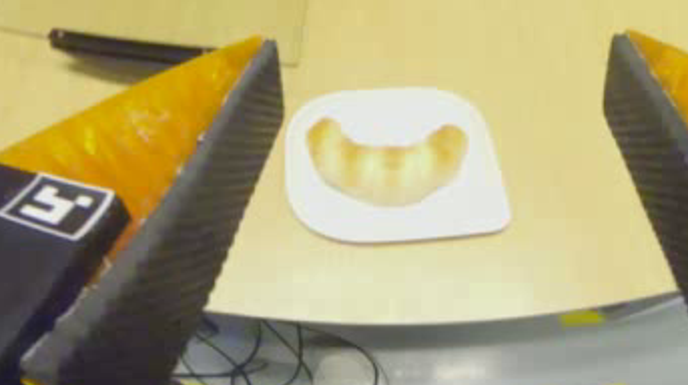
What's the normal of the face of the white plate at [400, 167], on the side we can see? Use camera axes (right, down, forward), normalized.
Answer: (-0.04, -0.38, -0.92)
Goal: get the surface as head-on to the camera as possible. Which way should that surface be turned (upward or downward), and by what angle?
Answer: turn it down by 25 degrees
